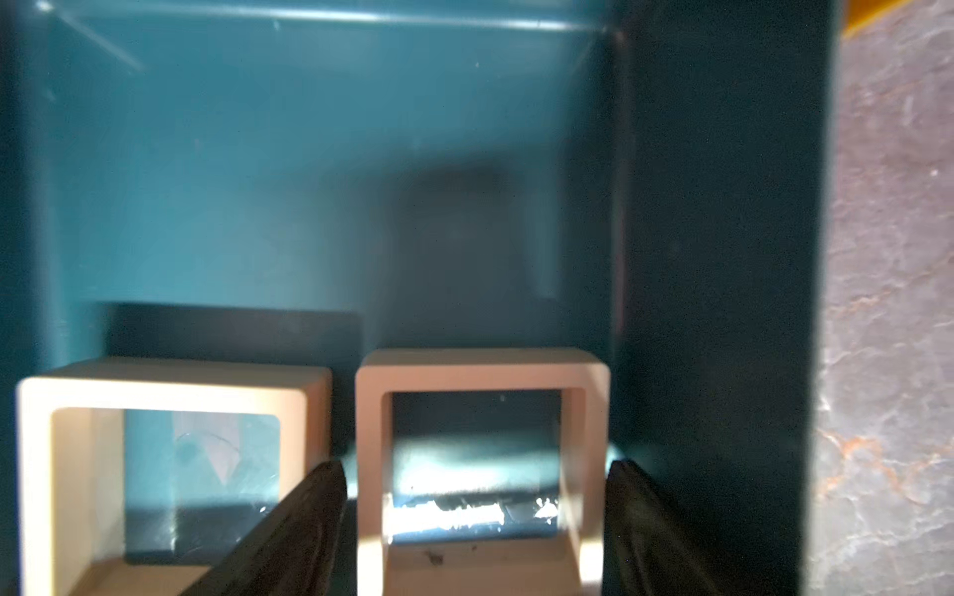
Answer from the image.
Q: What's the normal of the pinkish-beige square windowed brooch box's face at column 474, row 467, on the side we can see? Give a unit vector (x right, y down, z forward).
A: x=0.11, y=0.06, z=-0.99
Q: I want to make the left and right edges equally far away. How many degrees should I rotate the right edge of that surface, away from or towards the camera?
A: Turn it towards the camera by 7 degrees.
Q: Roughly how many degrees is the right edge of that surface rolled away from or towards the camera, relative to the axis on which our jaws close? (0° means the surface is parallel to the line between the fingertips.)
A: Away by 6 degrees.
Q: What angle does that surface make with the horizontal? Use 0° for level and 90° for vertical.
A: 1 degree.
